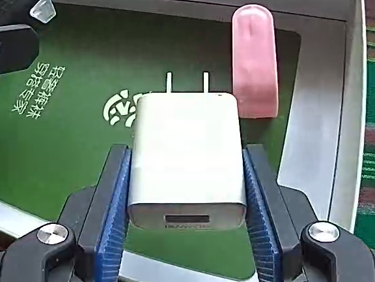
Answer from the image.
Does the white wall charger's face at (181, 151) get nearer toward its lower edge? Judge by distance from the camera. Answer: yep
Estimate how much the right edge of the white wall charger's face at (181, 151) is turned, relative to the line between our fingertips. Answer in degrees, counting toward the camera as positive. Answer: 1
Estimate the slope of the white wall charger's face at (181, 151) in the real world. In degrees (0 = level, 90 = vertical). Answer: 7 degrees
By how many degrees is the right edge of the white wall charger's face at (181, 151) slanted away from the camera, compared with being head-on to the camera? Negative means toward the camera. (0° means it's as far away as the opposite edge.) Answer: -1
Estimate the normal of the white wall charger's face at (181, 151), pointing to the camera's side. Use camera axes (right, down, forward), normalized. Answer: (0.00, -0.51, -0.86)
